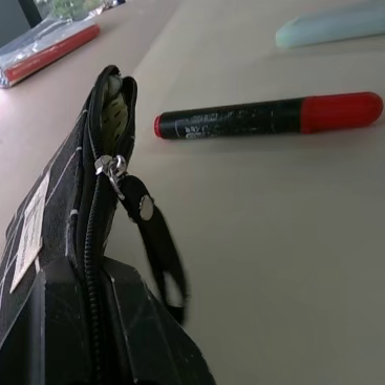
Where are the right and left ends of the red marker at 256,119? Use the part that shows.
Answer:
384,108 and 153,128
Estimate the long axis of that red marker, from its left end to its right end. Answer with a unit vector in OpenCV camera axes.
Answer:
(0.90, 0.05, -0.43)
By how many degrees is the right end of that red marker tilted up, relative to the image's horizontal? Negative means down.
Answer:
5
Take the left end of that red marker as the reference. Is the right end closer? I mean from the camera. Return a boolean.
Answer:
true
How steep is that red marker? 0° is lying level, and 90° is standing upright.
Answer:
1°
